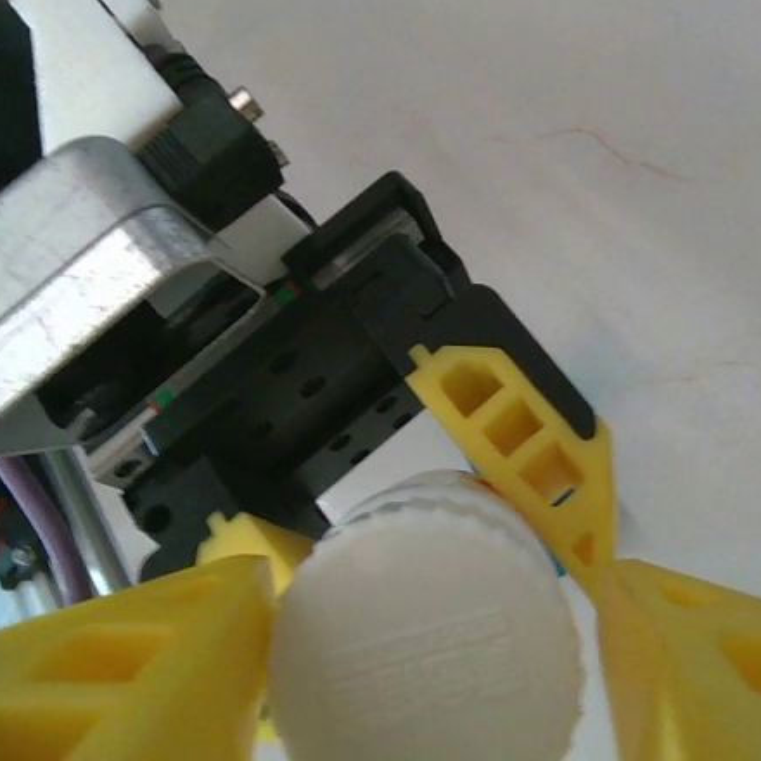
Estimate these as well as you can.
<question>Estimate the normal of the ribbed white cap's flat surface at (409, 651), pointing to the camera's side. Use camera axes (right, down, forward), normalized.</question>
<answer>x=-0.09, y=-0.15, z=-0.99</answer>
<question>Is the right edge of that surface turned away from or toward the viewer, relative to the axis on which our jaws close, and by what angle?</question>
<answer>toward the viewer by 1°</answer>
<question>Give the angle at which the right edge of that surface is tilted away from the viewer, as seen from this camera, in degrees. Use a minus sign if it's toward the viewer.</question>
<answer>-3</answer>
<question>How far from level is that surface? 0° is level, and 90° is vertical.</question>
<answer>23°</answer>
